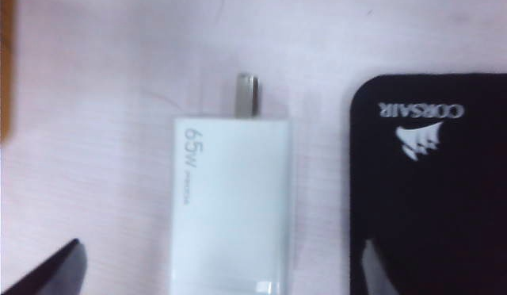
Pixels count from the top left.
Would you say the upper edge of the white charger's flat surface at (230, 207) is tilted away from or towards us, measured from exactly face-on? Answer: Towards.
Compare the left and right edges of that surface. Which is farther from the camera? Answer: Left.
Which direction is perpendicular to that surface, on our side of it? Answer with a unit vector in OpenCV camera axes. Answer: x=-0.14, y=0.15, z=-0.98
